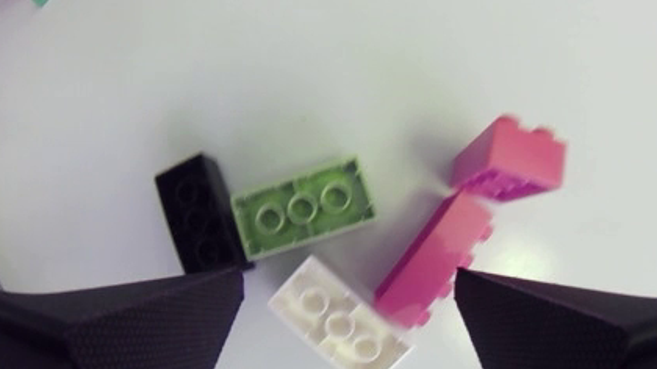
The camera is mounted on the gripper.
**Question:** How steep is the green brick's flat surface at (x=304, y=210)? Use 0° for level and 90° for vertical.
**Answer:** 2°

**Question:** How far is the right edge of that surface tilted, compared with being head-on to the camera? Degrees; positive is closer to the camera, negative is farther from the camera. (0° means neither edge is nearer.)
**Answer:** 10

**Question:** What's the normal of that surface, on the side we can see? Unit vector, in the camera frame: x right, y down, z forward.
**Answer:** [-0.11, -0.18, -0.98]

